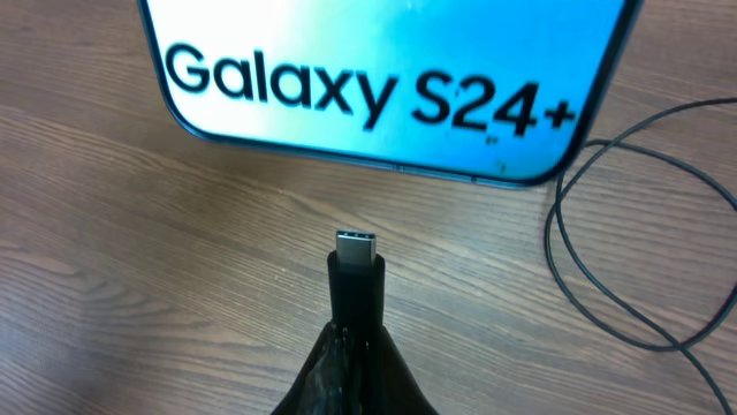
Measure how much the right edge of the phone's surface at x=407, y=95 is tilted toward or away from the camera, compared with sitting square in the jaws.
6 degrees toward
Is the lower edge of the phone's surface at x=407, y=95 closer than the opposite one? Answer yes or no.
no
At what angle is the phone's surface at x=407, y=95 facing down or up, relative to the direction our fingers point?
6 degrees down
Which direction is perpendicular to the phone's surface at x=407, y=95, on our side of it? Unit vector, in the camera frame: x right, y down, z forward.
x=-0.10, y=0.51, z=-0.85
